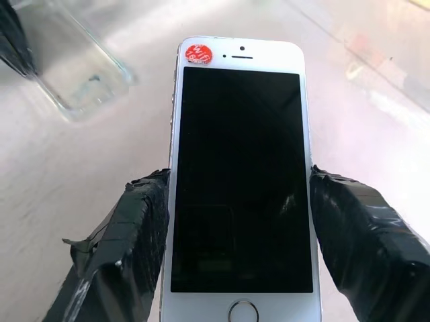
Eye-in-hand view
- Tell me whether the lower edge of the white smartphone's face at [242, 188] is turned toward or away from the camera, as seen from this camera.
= toward the camera
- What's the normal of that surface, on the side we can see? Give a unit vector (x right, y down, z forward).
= (0.04, -0.32, -0.95)
